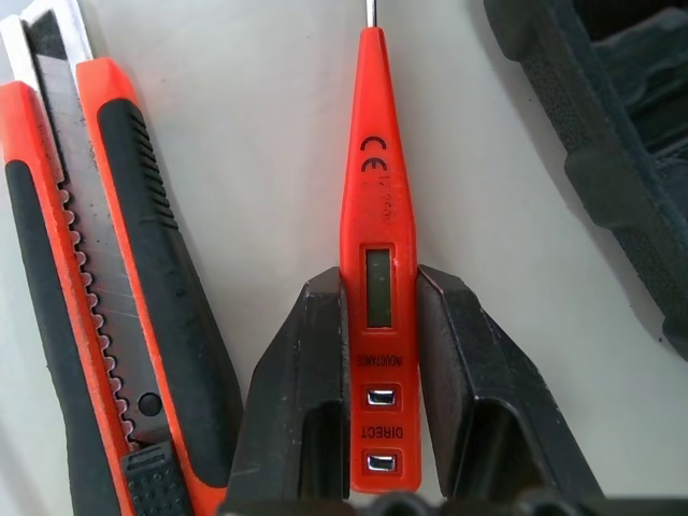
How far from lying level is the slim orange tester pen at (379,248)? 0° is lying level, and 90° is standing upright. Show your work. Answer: Ends: upper (368,0); lower (389,491)
Axis, lower to upper (right, down, forward): [-0.04, -1.00, 0.07]
Up: [0.00, -0.03, -1.00]
Result: 2°.
